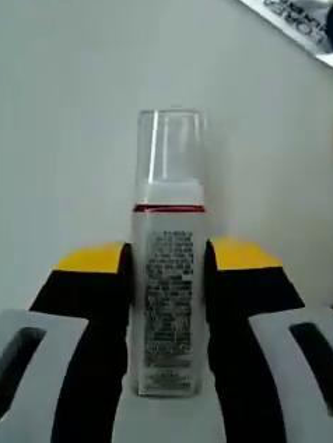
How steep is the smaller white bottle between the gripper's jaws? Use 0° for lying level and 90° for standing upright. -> 6°
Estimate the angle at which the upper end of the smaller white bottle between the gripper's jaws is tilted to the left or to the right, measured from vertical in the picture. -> 1° to the left
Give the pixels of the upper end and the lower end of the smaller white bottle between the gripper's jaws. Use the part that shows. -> (166, 110) and (170, 396)
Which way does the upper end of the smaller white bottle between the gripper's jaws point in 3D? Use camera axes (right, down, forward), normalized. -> (-0.02, -1.00, -0.01)
